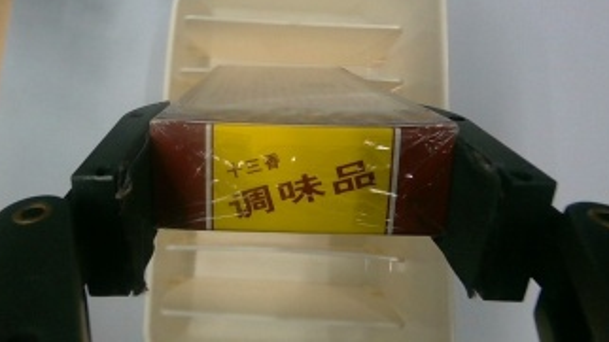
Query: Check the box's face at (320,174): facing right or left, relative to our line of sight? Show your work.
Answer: Normal (right, down, forward): [0.13, 0.36, -0.93]
Result: Right.
